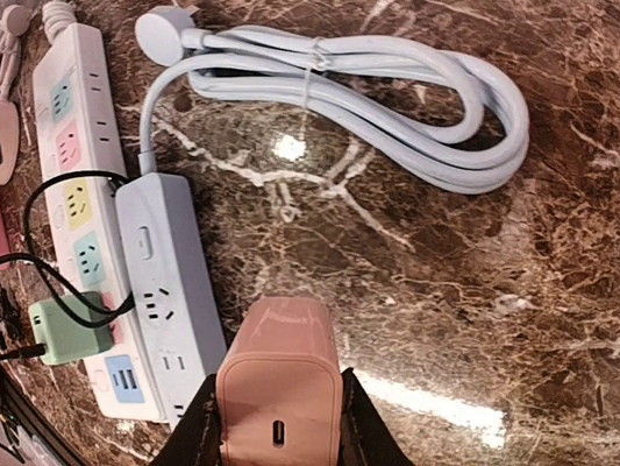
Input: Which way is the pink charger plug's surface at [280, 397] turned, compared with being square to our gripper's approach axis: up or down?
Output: Up.
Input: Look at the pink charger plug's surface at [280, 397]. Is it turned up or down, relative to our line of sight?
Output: Down.
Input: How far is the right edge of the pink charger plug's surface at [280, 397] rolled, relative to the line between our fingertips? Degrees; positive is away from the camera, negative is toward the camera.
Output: -6
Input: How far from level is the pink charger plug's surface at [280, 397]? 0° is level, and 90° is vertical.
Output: 24°.
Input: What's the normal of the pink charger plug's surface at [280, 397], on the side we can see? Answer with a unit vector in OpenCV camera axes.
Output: (-0.03, 0.13, -0.99)
